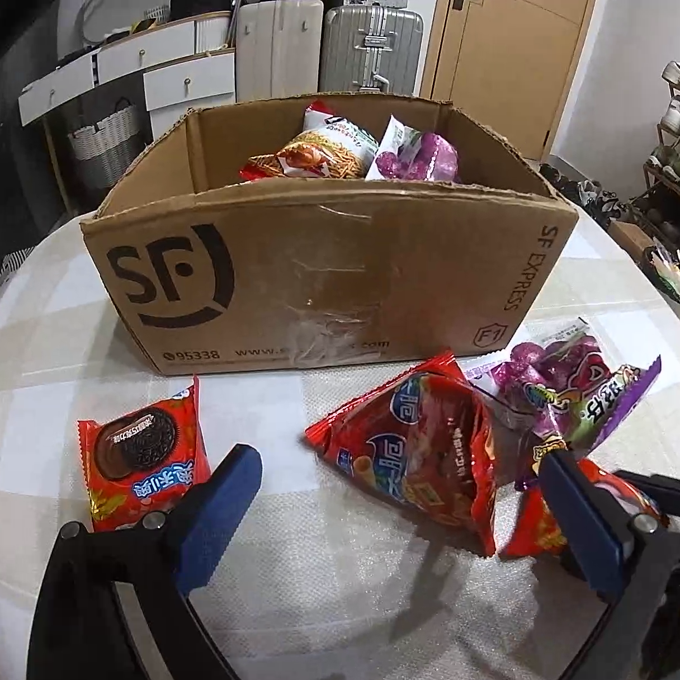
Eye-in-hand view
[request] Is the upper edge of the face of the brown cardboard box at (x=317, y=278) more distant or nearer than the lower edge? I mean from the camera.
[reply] nearer
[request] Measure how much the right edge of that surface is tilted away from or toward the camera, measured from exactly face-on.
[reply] 1 degree away from the camera
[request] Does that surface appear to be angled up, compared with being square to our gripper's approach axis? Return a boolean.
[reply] false
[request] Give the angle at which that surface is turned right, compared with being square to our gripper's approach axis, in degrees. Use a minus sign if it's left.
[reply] 13
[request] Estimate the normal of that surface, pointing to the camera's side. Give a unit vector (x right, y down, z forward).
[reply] (0.07, 0.79, -0.61)
